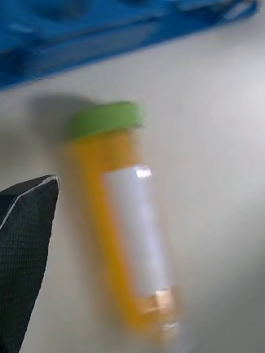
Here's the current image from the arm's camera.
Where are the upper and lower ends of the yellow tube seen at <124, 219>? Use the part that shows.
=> <98, 106> and <155, 345>
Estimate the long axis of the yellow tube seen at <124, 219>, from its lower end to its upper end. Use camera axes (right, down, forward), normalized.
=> [-0.23, -0.97, -0.06]
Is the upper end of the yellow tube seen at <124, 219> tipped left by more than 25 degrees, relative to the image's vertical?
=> No
